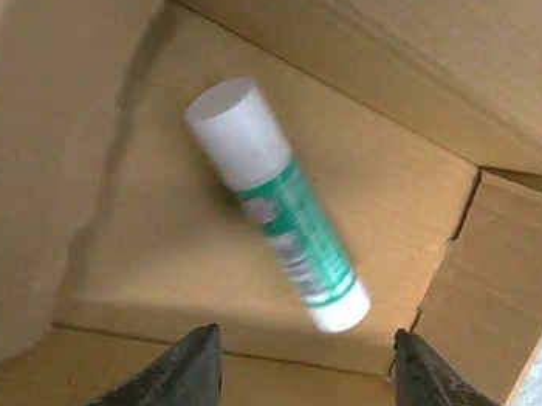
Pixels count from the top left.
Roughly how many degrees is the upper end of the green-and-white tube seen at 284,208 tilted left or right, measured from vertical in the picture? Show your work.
Ends: upper 216,83; lower 351,329
Result: Left by 29°
